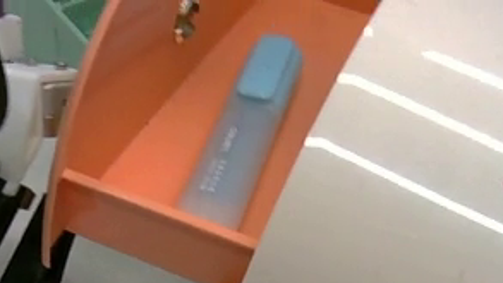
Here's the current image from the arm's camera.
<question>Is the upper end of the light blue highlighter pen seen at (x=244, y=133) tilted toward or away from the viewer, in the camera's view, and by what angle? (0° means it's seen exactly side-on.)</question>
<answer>Away by 50 deg</answer>
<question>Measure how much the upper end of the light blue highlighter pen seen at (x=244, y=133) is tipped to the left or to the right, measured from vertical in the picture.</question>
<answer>Right by 23 deg</answer>
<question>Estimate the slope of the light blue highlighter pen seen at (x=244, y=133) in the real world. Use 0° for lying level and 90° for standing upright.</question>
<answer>3 deg</answer>
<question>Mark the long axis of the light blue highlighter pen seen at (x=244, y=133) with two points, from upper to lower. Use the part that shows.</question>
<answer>(x=285, y=36) and (x=208, y=221)</answer>
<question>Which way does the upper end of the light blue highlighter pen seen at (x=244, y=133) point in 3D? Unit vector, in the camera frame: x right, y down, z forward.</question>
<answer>(0.25, -0.62, 0.75)</answer>
